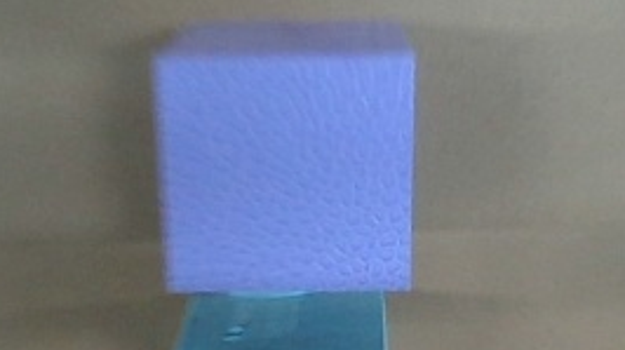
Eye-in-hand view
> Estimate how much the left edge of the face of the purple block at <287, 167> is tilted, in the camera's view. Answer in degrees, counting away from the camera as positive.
2
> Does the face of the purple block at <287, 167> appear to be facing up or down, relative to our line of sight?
down
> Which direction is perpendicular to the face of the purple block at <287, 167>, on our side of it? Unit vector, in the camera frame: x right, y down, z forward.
(-0.02, 0.30, -0.95)
